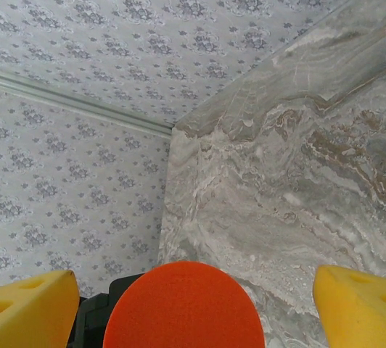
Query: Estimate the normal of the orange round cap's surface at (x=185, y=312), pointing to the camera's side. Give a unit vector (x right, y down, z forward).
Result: [0.04, -0.57, -0.82]
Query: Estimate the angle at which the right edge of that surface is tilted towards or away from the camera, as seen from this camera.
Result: away by 1 degree
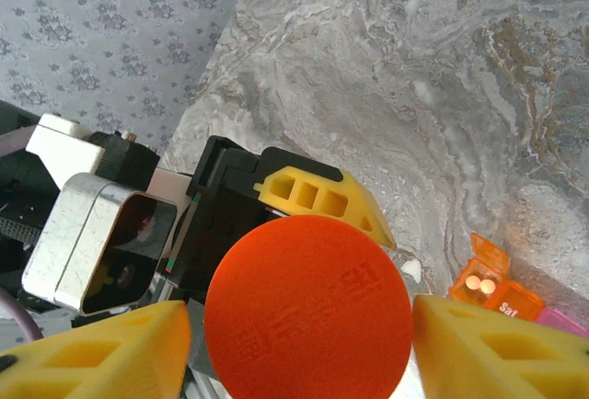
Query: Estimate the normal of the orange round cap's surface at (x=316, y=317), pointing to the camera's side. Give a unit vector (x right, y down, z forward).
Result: [-0.09, -0.15, -0.98]
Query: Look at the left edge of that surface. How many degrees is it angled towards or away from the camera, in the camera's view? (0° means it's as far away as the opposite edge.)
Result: away by 2 degrees
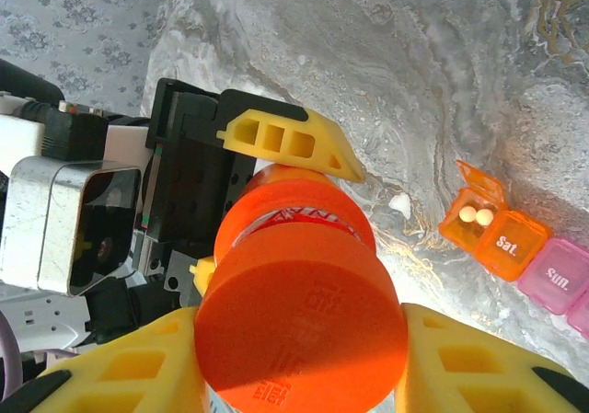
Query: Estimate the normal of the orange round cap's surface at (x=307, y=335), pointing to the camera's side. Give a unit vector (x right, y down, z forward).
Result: [0.02, 0.32, -0.95]
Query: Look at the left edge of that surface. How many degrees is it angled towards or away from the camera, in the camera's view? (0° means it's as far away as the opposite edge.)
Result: towards by 4 degrees
